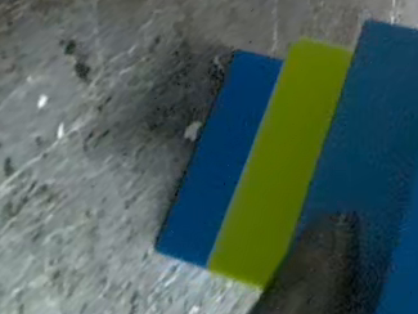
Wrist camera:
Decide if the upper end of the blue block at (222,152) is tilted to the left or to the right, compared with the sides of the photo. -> To the right
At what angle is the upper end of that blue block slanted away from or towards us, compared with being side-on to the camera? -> Away from us by 4°
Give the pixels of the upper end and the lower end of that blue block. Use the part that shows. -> (259,53) and (180,260)
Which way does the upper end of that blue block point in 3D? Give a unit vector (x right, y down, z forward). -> (0.35, -0.94, 0.06)
